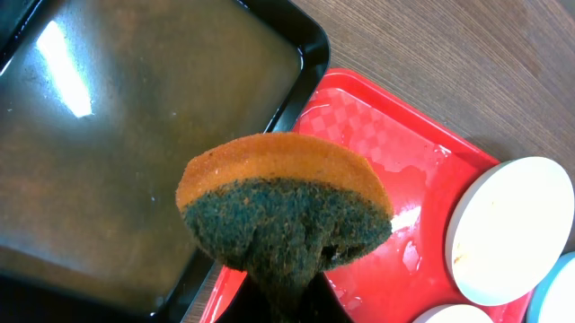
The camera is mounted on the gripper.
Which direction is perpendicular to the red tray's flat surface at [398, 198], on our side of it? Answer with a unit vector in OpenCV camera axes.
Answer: x=0.33, y=0.11, z=-0.94
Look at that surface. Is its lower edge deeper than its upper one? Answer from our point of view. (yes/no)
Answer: Yes
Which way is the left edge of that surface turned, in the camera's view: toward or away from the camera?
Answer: Toward
